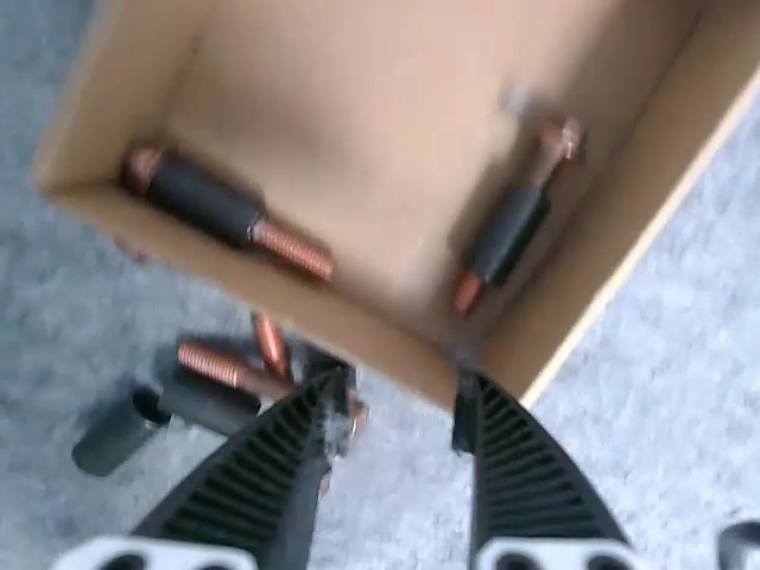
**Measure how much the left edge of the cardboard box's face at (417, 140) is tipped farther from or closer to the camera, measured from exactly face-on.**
4 degrees closer.

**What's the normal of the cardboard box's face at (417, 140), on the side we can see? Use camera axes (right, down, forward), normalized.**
(0.00, 0.23, -0.97)

